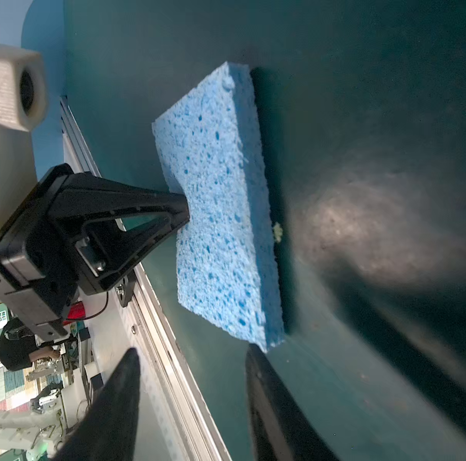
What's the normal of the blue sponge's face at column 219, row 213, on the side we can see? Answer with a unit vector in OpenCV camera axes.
[-0.73, 0.22, -0.65]
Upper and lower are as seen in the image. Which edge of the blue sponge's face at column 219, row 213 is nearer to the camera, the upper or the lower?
the upper edge
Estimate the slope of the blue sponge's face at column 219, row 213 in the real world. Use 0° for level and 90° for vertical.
1 deg
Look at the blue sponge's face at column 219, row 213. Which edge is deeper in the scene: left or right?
the left edge
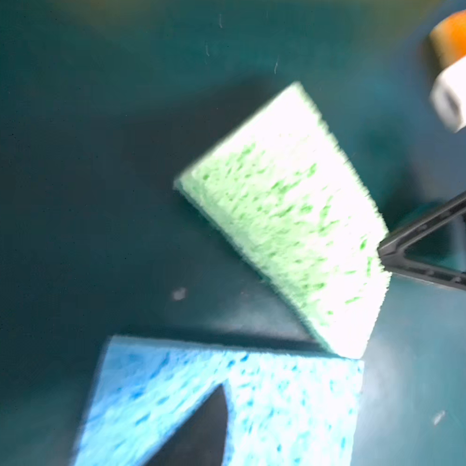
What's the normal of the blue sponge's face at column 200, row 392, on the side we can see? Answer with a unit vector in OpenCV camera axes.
[0.17, -0.12, -0.98]
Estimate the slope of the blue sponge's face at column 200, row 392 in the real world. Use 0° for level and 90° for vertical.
4 deg
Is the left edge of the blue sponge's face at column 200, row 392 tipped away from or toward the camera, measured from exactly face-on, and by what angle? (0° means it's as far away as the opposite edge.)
toward the camera by 7 deg
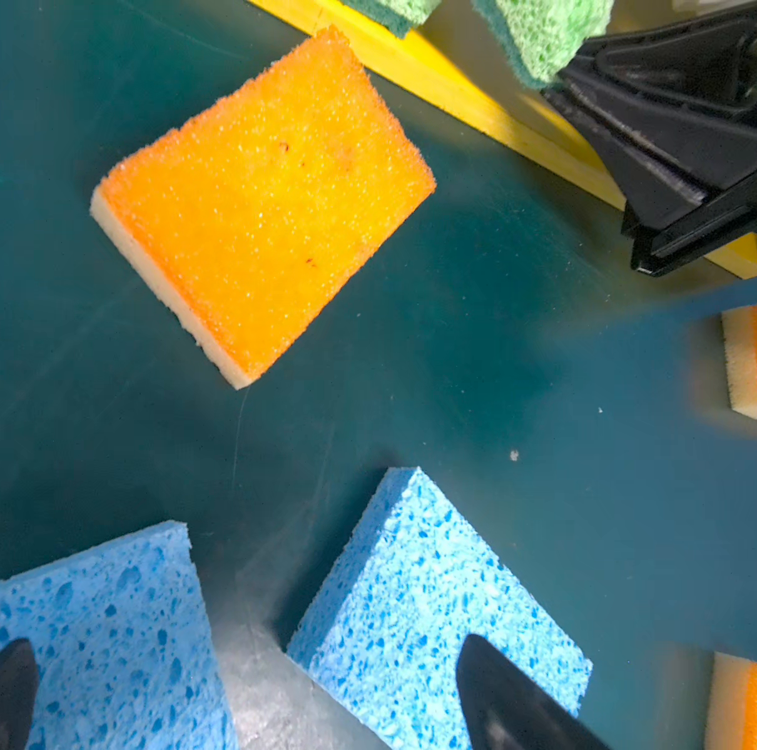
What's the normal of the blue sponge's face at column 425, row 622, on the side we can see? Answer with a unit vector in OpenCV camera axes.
[0.64, -0.17, -0.75]
